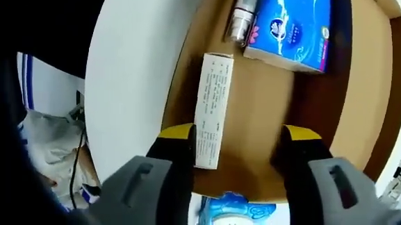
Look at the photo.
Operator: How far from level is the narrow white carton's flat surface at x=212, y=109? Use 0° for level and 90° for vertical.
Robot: 3°
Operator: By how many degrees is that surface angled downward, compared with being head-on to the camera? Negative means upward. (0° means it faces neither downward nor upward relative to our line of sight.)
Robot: 9
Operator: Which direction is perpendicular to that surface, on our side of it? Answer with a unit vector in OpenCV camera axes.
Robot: [-0.13, 0.18, -0.97]
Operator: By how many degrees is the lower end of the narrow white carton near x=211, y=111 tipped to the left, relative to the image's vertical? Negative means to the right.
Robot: 6
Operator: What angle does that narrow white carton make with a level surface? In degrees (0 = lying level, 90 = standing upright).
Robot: 2°
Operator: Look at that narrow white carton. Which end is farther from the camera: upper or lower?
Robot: lower
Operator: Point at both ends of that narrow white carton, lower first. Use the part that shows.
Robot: x=206, y=169 and x=218, y=53
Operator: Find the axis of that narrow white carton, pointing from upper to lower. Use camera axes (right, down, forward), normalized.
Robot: [-0.11, 0.97, 0.20]
